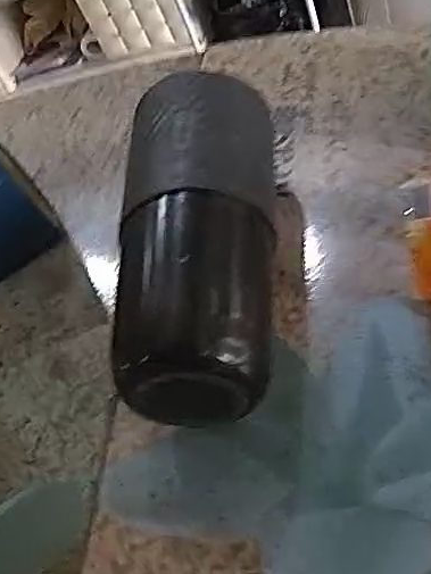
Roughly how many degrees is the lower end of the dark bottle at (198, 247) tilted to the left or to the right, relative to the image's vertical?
2° left
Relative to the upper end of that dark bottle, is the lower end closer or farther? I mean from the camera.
closer
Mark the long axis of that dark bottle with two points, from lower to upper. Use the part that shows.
(192, 424) and (204, 72)
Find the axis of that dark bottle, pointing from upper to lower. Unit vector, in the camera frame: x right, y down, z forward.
(-0.02, 0.86, -0.51)
